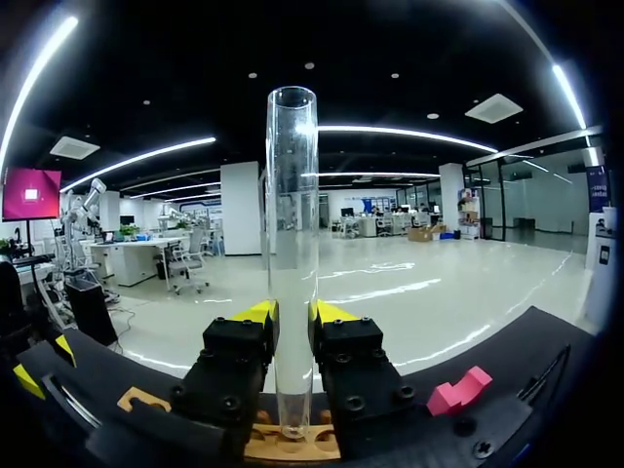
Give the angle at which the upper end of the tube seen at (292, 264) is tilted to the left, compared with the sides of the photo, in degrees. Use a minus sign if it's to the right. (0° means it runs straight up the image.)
1
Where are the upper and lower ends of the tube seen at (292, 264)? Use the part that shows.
(292, 87) and (296, 438)
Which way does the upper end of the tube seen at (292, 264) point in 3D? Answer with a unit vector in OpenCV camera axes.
[0.00, -1.00, -0.06]
